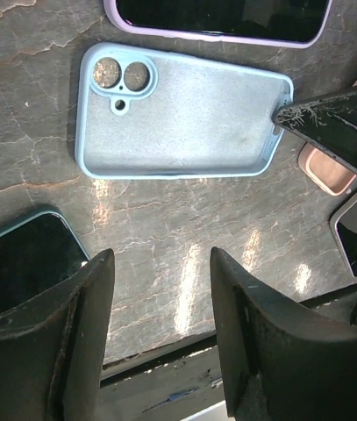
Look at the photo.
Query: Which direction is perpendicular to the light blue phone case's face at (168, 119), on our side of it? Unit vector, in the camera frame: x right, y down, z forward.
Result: (0.48, 0.46, -0.75)
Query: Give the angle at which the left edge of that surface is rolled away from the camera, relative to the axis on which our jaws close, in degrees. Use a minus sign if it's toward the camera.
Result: -27
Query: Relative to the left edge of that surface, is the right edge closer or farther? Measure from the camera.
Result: Farther.
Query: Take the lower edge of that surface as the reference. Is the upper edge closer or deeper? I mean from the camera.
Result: Closer.
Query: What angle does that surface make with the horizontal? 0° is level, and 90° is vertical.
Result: 0 deg.
